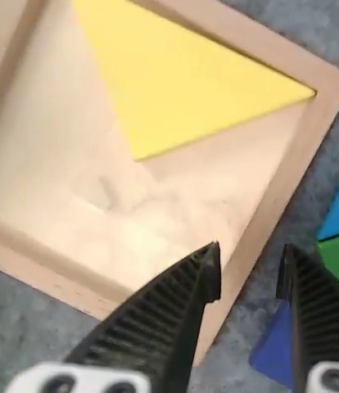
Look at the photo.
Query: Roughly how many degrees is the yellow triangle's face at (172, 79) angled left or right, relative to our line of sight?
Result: Left by 13°
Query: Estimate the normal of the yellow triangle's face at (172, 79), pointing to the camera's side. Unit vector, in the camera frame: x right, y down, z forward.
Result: [-0.22, -0.01, -0.97]
